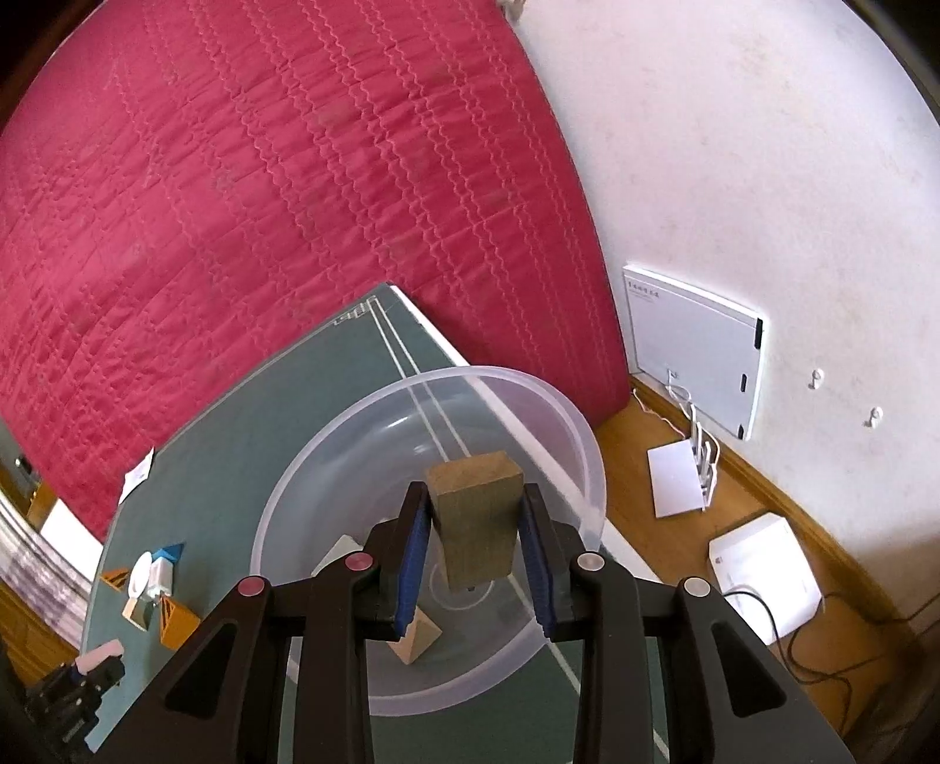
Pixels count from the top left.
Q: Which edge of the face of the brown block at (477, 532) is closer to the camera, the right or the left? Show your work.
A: Normal (right, down, forward): (0.23, 0.38, -0.89)
Result: Left.
